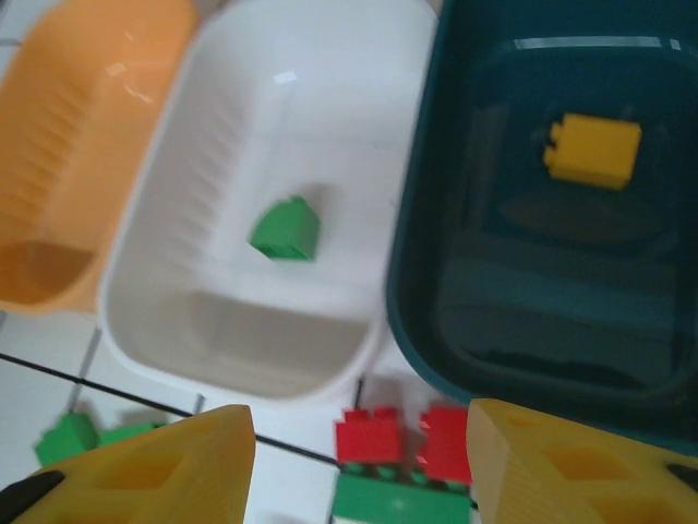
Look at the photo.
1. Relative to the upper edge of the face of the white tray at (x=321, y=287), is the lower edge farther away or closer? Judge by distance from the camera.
closer
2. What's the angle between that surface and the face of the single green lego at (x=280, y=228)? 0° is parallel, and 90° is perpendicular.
0°
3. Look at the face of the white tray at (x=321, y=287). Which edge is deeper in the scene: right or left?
the left edge
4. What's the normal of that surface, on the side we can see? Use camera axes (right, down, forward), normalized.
[-0.26, -0.30, -0.92]
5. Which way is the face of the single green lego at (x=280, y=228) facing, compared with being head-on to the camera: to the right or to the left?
to the left
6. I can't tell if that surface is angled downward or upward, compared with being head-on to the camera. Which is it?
upward
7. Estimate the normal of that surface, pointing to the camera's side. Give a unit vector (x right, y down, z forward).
[-0.25, -0.30, -0.92]
